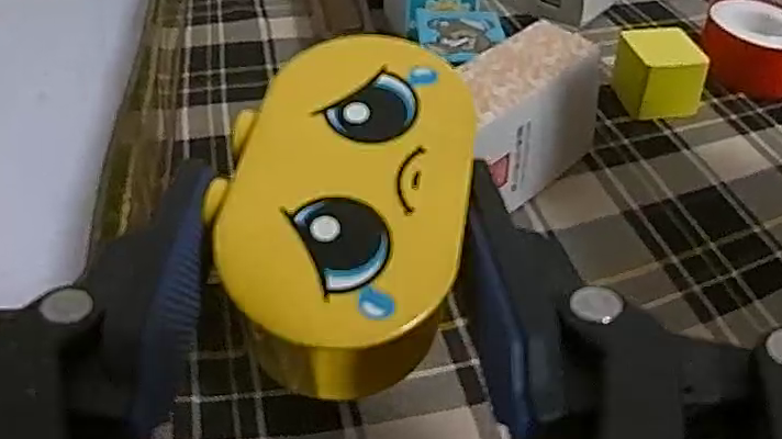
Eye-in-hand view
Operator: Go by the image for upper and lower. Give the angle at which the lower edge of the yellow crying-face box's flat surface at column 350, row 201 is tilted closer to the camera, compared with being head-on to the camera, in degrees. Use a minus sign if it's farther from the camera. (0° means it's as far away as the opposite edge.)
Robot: 32
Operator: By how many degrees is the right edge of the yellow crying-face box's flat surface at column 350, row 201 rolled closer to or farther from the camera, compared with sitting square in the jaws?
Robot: 1° farther.
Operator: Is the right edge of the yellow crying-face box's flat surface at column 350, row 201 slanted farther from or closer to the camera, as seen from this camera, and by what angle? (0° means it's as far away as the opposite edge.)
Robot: 3° farther.
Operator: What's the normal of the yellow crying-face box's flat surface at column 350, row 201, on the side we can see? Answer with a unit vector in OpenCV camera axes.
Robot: (0.09, -0.50, -0.86)
